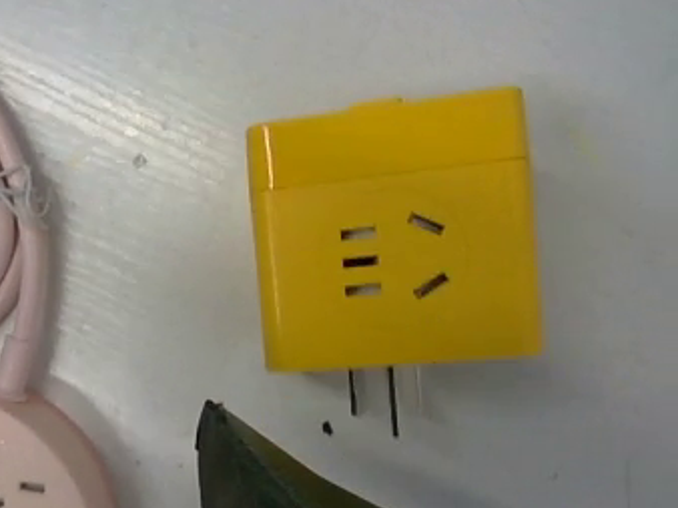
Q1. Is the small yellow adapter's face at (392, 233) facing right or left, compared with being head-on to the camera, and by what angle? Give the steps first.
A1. Normal (right, down, forward): [0.05, 0.00, -1.00]
Result: 6° right

